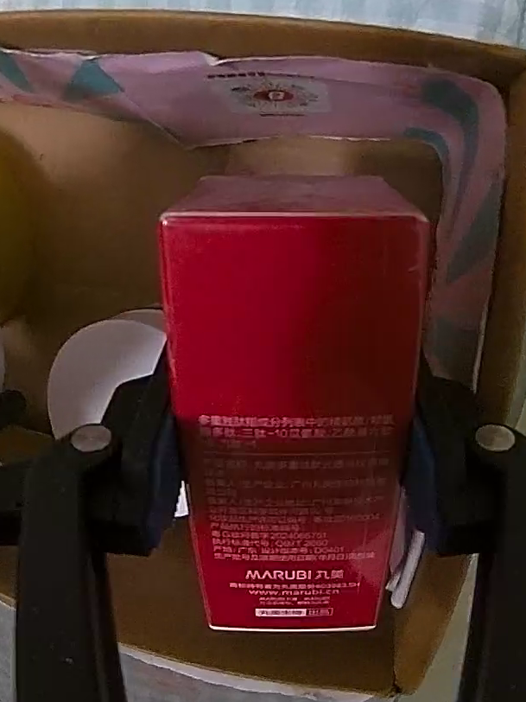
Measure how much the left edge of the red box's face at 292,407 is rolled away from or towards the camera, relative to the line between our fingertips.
0 degrees
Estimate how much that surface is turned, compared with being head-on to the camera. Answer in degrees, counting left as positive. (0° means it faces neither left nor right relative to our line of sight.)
0
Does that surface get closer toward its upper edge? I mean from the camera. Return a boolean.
true
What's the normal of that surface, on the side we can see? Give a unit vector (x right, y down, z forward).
(-0.05, 0.40, -0.91)
